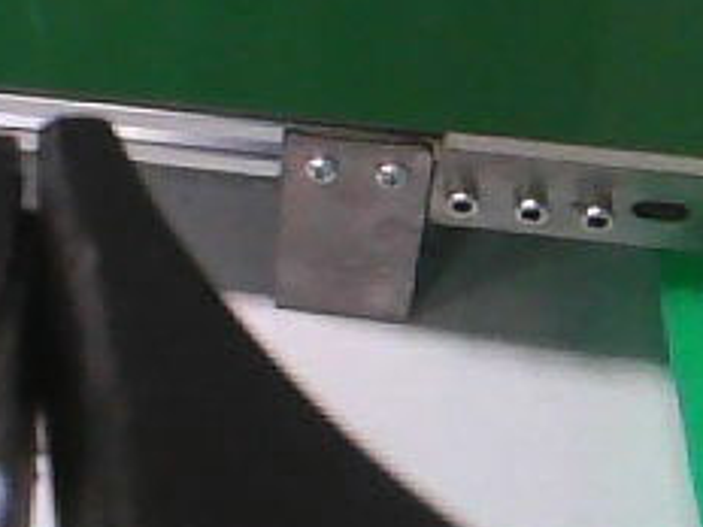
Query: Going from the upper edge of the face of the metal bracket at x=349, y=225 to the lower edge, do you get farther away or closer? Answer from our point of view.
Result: farther away
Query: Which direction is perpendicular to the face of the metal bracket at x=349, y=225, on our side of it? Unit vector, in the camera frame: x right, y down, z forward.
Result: (-0.04, 0.83, -0.56)
